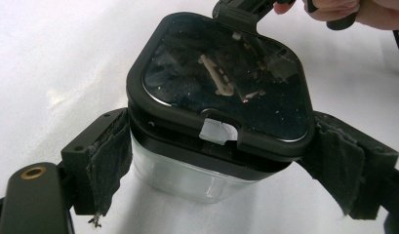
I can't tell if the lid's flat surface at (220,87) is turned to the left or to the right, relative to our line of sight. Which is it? to the right
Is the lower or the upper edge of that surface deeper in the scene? the upper edge
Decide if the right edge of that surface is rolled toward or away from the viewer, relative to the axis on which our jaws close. away from the viewer
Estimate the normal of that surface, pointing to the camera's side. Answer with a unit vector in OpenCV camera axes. x=0.20, y=-0.51, z=-0.83
